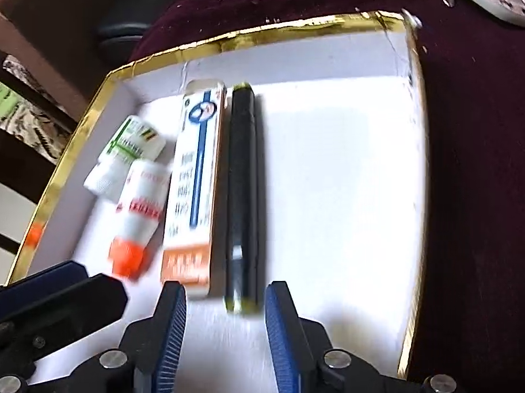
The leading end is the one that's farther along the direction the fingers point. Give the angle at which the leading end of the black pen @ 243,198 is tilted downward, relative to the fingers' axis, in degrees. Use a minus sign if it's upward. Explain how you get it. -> Ends: upper 242,83; lower 242,313
Axis, lower to upper (right, down, forward): x=-0.02, y=-0.89, z=0.46
Fingers: x=-0.11, y=-0.23, z=0.97
Result: -49
